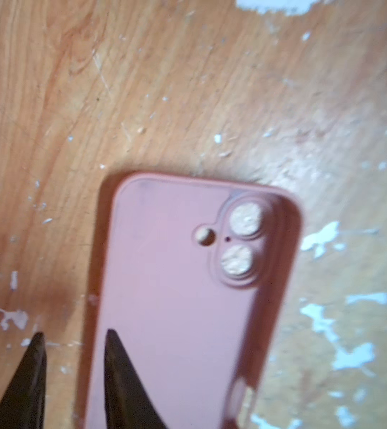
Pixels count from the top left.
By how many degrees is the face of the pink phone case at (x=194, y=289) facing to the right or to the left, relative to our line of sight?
right by 18 degrees
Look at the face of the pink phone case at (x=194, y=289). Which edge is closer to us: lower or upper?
upper
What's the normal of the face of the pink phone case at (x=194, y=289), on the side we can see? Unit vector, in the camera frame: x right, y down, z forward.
(0.31, 0.20, -0.93)
